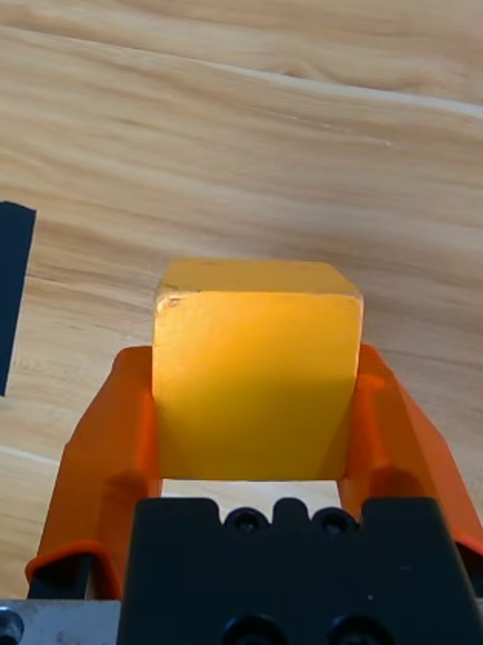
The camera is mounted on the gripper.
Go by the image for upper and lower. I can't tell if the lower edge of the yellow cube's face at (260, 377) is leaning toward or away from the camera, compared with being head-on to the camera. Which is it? away
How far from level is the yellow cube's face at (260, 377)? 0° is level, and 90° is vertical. 14°
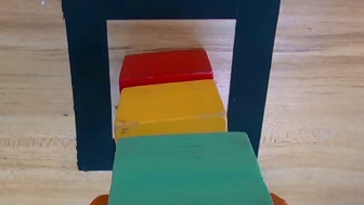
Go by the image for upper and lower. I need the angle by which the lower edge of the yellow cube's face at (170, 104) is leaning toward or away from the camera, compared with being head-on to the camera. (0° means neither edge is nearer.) toward by 66°
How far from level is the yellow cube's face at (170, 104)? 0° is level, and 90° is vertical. 86°
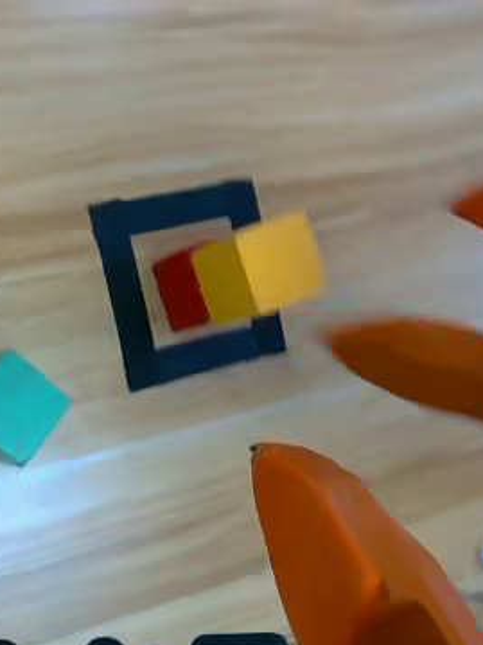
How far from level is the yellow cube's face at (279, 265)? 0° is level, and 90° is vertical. 0°
